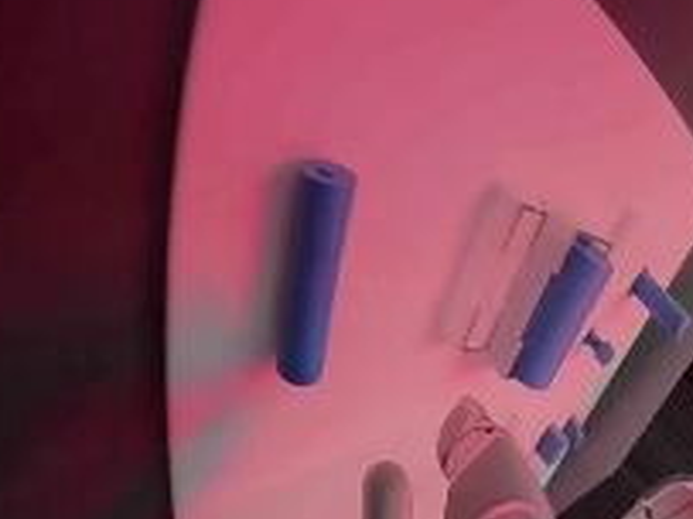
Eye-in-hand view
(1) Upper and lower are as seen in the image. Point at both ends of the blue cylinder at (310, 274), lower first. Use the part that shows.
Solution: (296, 384) and (328, 162)
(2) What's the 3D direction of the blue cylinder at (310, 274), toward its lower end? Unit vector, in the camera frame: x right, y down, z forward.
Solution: x=-0.20, y=0.89, z=0.40
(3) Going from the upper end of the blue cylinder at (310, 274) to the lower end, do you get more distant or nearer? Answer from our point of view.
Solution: more distant
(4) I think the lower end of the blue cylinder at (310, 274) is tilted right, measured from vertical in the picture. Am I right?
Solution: nope
